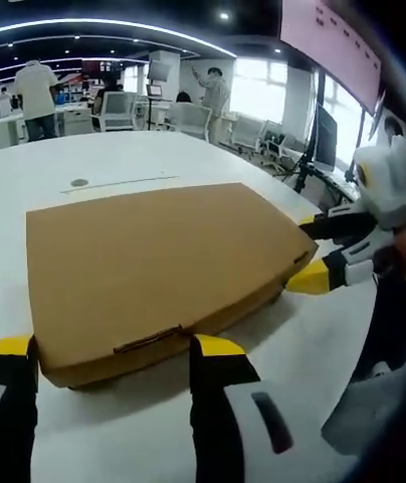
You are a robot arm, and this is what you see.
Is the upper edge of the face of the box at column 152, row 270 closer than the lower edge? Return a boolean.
False
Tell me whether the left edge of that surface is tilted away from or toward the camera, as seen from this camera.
Toward the camera.
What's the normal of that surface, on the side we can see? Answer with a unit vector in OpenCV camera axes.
(0.28, -0.75, -0.61)
